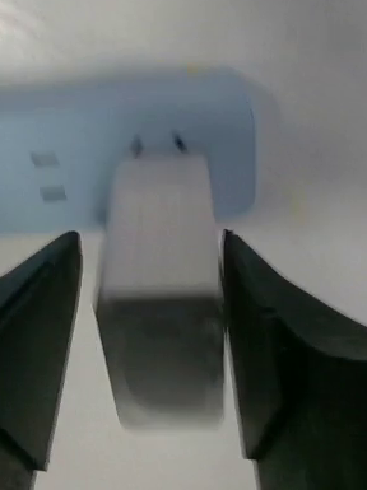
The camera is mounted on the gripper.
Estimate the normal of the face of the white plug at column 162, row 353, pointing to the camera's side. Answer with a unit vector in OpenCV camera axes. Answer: x=0.12, y=0.63, z=-0.76
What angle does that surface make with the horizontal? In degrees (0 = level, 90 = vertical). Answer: 5°
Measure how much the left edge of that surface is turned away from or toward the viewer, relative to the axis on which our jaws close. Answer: toward the viewer by 6°
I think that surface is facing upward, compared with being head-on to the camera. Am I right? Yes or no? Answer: no
